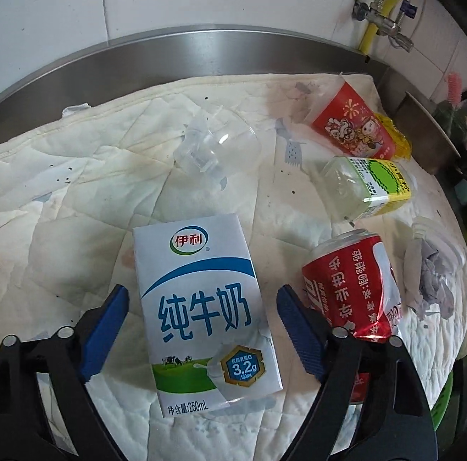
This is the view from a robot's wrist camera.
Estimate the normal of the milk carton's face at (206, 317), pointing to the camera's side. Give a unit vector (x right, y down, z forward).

x=0.23, y=-0.43, z=-0.87

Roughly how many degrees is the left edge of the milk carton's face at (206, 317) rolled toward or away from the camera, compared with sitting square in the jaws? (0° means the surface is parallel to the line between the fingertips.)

Toward by 5 degrees.

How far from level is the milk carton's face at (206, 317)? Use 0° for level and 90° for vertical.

2 degrees.

